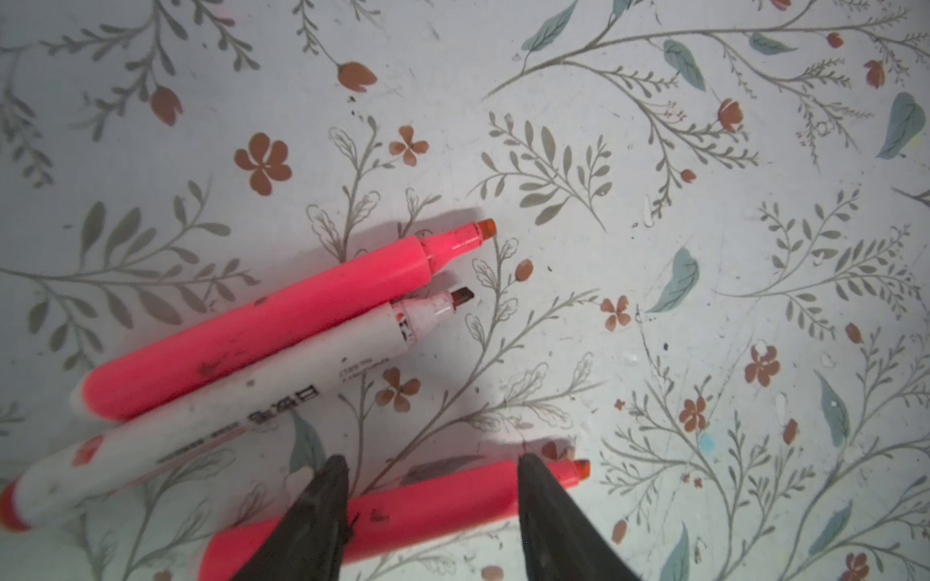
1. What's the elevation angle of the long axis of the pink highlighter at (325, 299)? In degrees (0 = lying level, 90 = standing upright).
1°
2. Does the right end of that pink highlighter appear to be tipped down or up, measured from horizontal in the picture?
Up
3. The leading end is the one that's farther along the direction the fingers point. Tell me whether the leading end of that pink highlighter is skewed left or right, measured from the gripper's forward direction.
Right
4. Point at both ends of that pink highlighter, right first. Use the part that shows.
(495, 225) and (74, 409)
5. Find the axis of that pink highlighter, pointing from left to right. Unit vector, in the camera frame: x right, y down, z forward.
[0.89, -0.39, 0.24]
